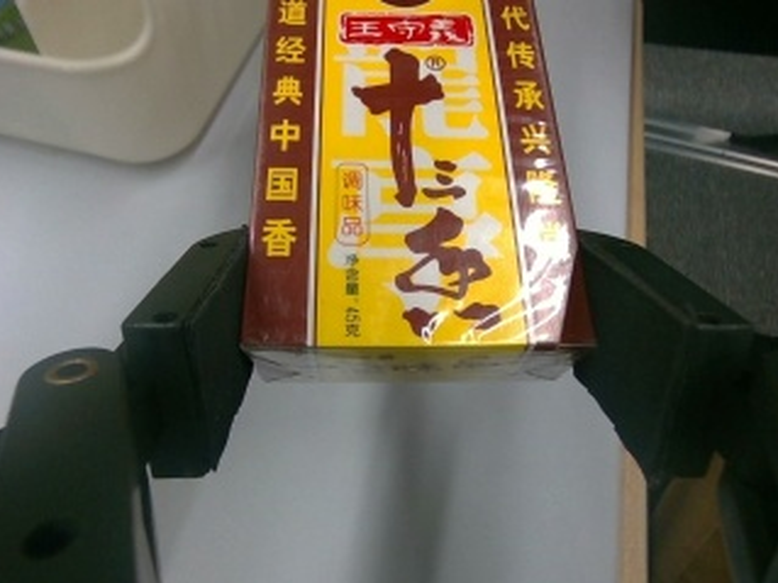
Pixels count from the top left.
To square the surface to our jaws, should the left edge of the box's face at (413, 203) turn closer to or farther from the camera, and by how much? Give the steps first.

Normal (right, down, forward): [0.06, -0.36, -0.93]
Line between the fingertips: [1.00, 0.00, 0.02]
Result: Turn it 2 degrees farther from the camera.

